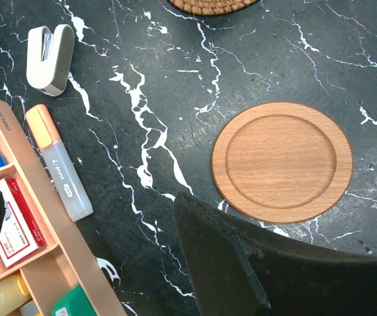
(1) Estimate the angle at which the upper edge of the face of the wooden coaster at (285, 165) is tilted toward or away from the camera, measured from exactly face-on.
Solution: 2 degrees away from the camera
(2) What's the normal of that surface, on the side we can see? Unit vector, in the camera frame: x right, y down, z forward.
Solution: x=-0.04, y=-0.07, z=-1.00
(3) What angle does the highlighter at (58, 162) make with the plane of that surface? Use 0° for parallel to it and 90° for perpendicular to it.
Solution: 1 degree
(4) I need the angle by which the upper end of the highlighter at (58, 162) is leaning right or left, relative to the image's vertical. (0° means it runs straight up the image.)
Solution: 24 degrees left
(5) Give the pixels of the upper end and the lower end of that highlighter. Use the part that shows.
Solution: (33, 106) and (83, 217)
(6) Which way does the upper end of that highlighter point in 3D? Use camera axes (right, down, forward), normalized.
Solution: x=-0.46, y=-0.89, z=0.06
